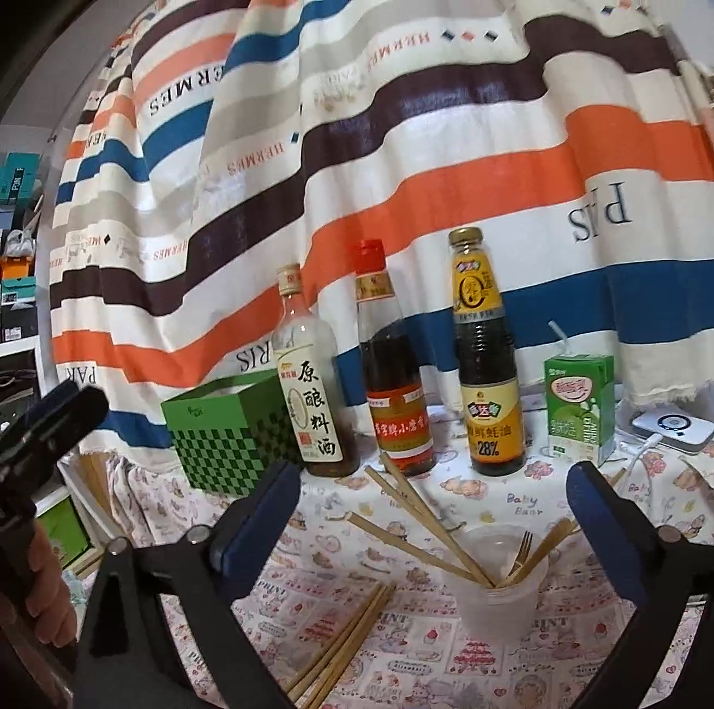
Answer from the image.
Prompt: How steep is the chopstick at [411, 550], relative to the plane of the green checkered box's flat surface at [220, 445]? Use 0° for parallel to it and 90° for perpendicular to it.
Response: 18°

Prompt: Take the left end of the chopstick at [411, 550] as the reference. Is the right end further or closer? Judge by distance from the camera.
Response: further

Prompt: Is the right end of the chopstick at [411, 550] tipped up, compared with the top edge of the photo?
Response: no

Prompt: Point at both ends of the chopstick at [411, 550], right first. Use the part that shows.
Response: [479, 580] and [346, 514]

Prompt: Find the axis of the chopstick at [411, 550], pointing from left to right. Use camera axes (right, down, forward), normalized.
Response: x=0.73, y=0.66, z=0.20

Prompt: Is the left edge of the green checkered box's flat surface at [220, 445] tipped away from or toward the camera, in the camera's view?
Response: away

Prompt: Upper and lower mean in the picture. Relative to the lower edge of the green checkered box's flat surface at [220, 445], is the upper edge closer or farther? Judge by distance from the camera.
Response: closer

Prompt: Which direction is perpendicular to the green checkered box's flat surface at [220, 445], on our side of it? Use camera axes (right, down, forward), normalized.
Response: x=-0.36, y=0.21, z=-0.91

